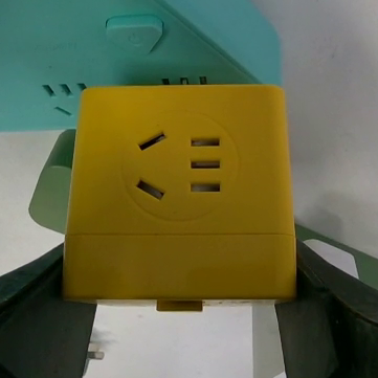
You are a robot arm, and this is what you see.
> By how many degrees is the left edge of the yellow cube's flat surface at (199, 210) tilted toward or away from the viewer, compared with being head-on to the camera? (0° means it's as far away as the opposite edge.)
away from the viewer by 2°
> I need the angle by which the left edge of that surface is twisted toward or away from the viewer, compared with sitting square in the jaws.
away from the viewer by 1°
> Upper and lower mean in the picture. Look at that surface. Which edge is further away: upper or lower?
the upper edge
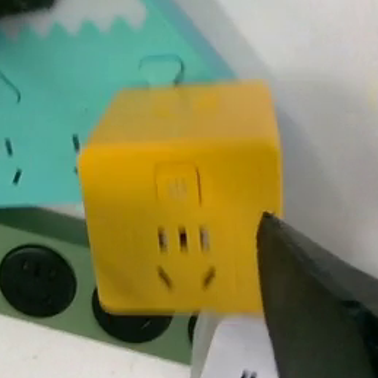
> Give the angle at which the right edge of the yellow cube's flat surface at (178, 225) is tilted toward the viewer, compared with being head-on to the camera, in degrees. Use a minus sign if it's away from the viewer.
7
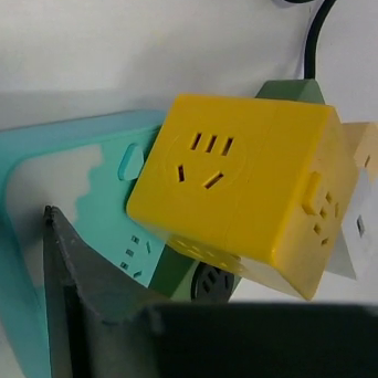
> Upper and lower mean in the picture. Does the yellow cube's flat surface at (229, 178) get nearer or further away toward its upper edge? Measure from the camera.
further away
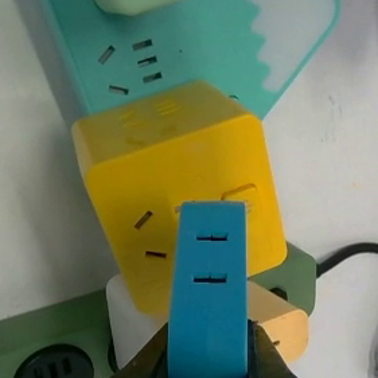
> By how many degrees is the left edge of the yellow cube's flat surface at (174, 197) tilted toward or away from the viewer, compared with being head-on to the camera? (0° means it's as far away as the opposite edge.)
toward the viewer by 13°
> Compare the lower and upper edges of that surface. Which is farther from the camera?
the lower edge
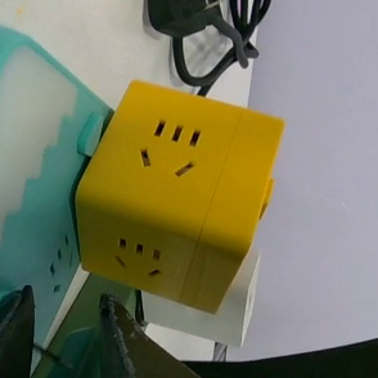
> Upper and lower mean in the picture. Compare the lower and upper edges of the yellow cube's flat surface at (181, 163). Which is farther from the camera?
the upper edge
